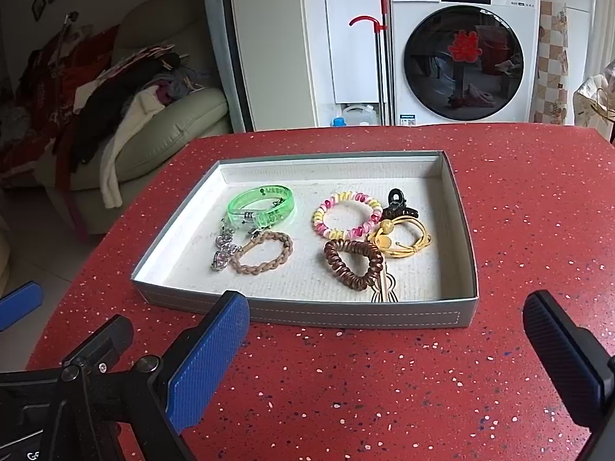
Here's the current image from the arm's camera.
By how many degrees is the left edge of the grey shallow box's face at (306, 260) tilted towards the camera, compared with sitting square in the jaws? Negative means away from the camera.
-3
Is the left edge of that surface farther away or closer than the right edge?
Farther away.
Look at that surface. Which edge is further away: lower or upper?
The upper edge.
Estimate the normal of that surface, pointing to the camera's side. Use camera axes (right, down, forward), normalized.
(-0.19, -0.75, -0.64)
